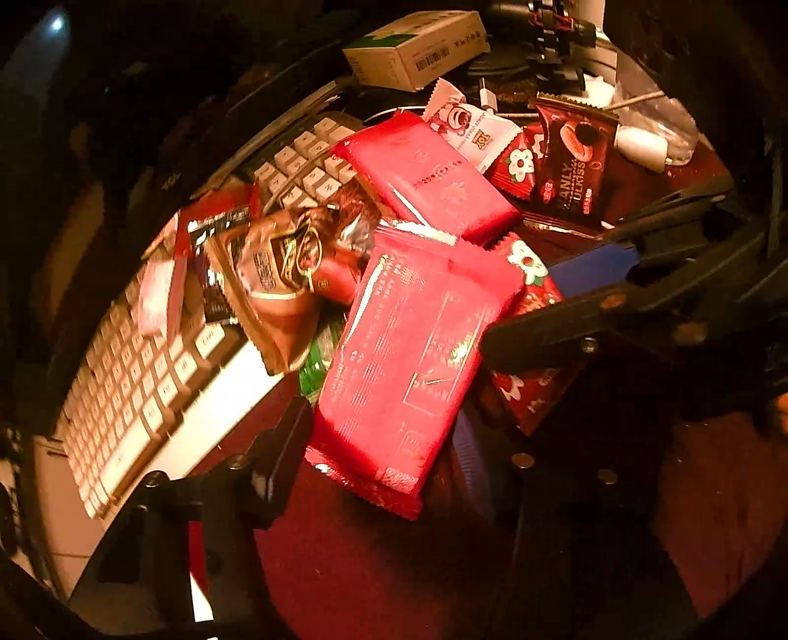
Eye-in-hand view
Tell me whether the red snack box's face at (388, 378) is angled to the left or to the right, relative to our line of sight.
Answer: Left
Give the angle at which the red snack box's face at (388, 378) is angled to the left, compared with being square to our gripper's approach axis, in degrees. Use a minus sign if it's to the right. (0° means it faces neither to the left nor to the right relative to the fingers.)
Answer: 13
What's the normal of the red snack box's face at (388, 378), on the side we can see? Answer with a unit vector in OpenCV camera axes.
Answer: [-0.15, -0.12, -0.98]
